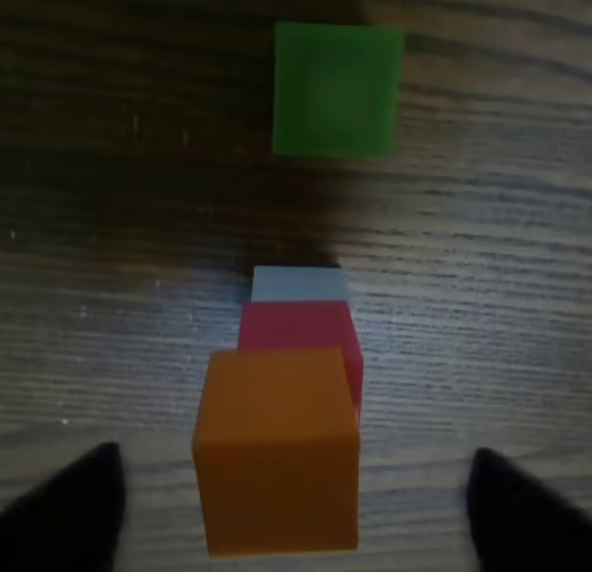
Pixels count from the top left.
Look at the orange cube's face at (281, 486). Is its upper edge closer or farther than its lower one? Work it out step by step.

Normal (right, down, forward): [0.05, 0.33, -0.94]
Result: Closer.

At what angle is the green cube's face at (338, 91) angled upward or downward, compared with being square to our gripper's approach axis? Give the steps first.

Normal (right, down, forward): [0.04, 0.40, -0.92]
Fingers: [0.05, -0.45, 0.89]
Result: 3 degrees upward.

